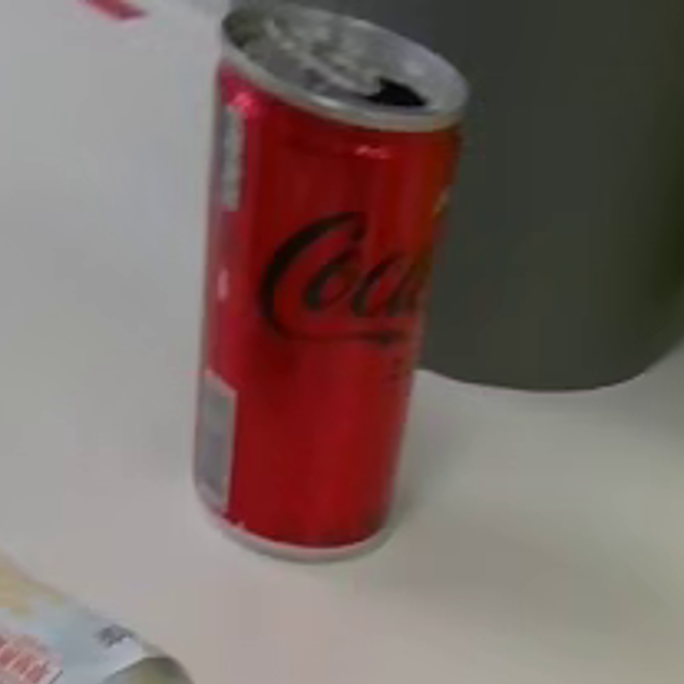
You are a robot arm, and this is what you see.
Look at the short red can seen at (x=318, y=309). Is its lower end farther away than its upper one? yes
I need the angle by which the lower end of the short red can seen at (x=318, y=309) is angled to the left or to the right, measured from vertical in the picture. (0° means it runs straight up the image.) 5 deg left
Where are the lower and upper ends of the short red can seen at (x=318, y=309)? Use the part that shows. (x=295, y=554) and (x=344, y=18)
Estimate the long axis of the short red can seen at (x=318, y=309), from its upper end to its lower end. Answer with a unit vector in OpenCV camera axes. x=-0.14, y=0.89, z=0.43
